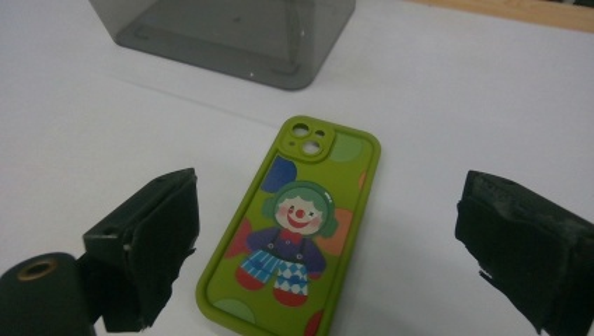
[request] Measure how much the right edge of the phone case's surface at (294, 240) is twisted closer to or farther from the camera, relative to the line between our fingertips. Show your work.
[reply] Normal (right, down, forward): [-0.02, -0.55, -0.83]
Line between the fingertips: [1.00, 0.01, 0.01]
Result: Closer by 2°
